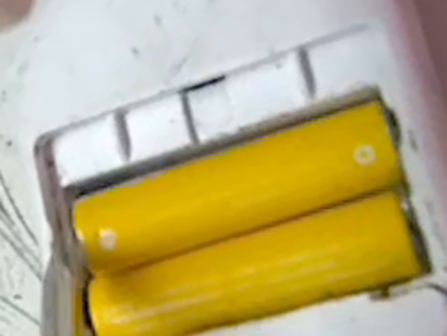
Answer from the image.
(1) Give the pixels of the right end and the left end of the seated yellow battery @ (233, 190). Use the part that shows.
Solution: (394, 133) and (77, 246)
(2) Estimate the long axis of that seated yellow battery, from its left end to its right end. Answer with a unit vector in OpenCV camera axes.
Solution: x=0.92, y=-0.32, z=-0.21
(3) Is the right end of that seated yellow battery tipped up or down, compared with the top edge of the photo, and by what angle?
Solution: 20 degrees up
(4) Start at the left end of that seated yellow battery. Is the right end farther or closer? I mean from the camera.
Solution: Closer
